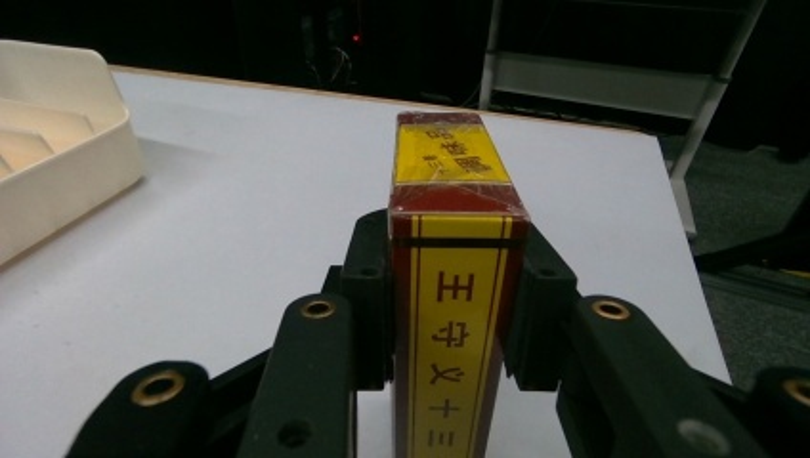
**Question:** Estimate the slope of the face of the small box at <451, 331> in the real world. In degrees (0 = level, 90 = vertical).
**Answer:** 75 deg

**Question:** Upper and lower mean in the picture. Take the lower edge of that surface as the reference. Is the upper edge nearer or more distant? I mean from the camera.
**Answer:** nearer

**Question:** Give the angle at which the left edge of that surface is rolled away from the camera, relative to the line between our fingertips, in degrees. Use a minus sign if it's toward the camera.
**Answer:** 0

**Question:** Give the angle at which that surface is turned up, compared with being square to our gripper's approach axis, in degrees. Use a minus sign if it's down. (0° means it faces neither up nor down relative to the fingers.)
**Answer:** -3

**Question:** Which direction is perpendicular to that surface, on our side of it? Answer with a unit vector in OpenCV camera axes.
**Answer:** x=0.01, y=0.39, z=-0.92

